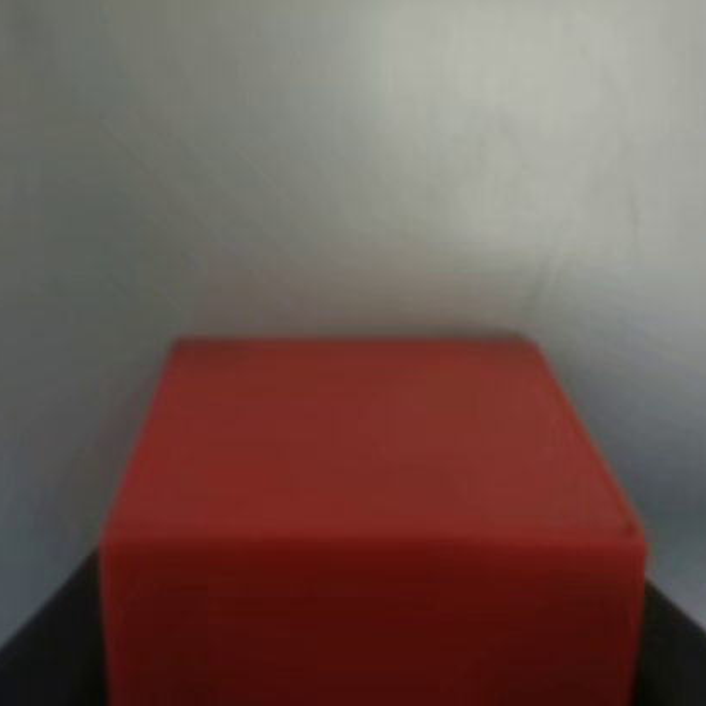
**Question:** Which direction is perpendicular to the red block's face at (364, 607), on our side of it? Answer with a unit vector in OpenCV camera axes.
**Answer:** x=0.08, y=0.24, z=-0.97

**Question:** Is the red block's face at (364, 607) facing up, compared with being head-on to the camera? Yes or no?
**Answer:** No.

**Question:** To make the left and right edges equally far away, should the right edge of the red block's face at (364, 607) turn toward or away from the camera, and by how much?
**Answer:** Turn it 5° toward the camera.

